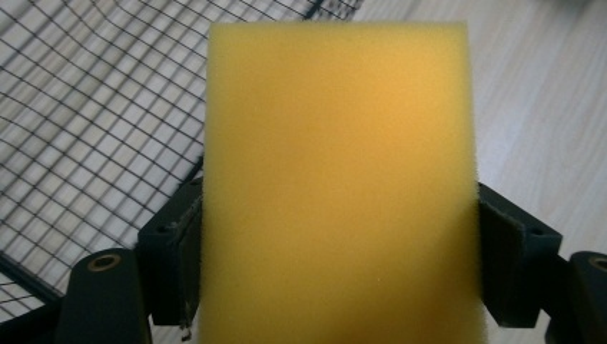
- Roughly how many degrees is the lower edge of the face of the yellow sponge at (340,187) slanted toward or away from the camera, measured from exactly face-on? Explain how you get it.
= Normal (right, down, forward): (0.01, -0.06, -1.00)
Result: 1° toward
